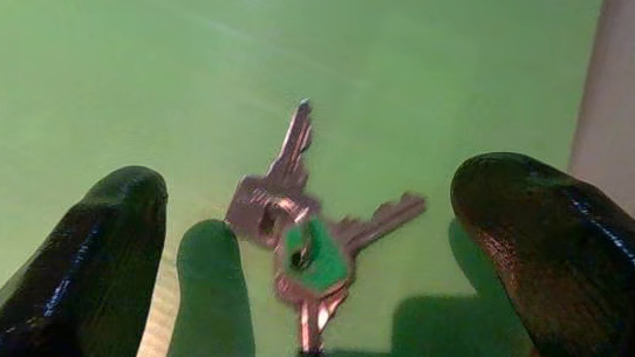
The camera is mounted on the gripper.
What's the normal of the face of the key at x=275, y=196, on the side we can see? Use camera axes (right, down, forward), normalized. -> [0.11, -0.43, -0.90]
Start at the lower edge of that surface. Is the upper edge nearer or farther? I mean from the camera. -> farther
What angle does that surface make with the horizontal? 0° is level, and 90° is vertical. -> 3°
